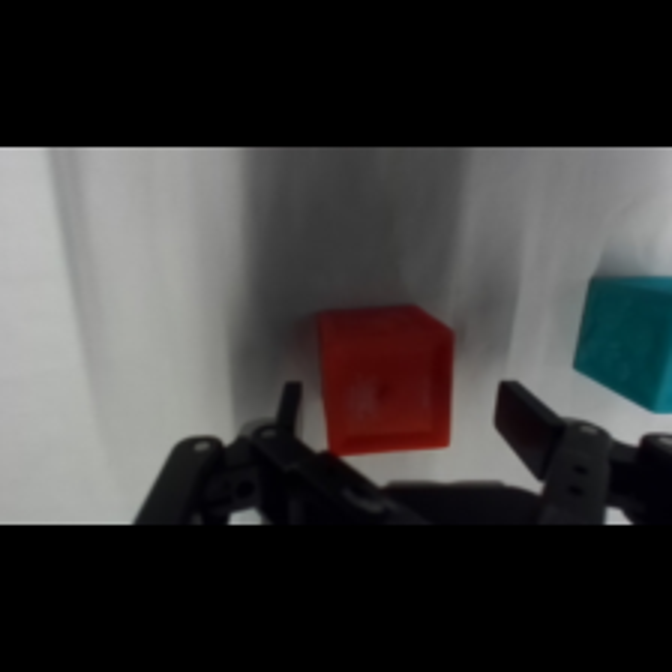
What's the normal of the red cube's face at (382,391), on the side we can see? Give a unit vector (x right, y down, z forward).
(0.04, 0.30, -0.95)
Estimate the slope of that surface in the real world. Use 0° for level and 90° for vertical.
3°.
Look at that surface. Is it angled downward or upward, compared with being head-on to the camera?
Down.
